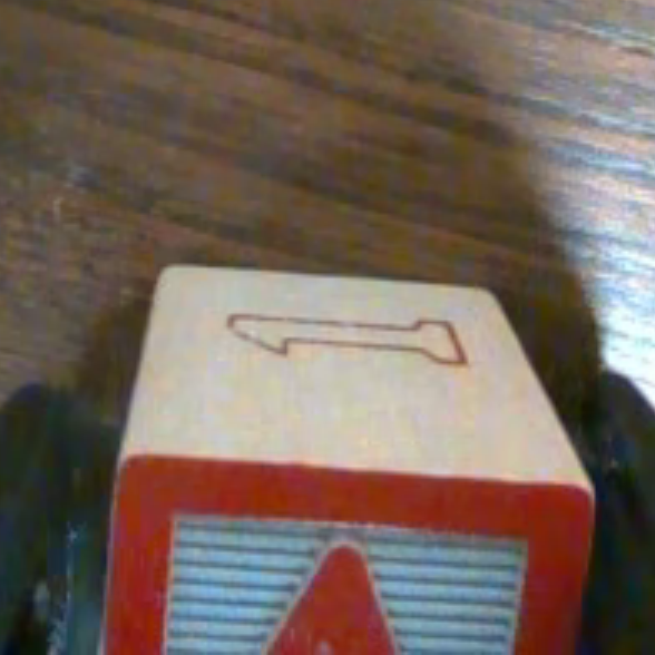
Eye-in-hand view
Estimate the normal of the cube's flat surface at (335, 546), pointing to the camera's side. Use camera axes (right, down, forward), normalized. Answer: [0.05, 0.38, -0.92]
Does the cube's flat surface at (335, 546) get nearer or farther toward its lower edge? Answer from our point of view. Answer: farther
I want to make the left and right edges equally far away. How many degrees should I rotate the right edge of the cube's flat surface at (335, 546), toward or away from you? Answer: turn it 3 degrees toward me
